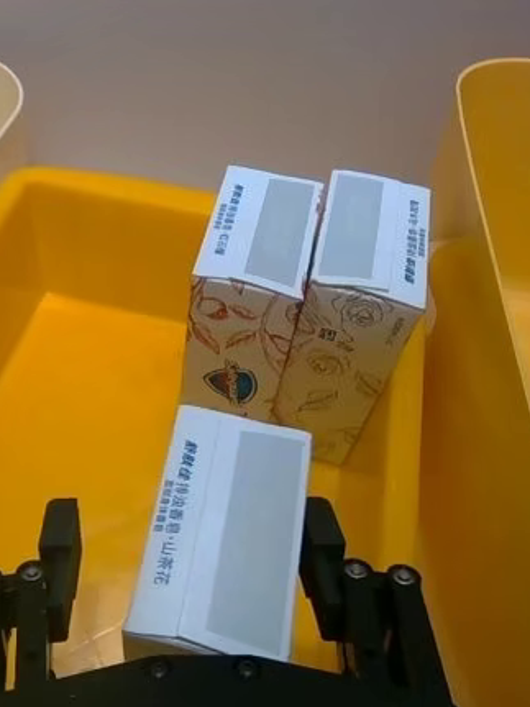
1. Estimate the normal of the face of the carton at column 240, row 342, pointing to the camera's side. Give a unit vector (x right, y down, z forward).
x=-0.18, y=0.73, z=-0.66
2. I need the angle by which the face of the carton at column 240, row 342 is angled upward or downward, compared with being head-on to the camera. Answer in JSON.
{"direction": "down", "degrees": 47}
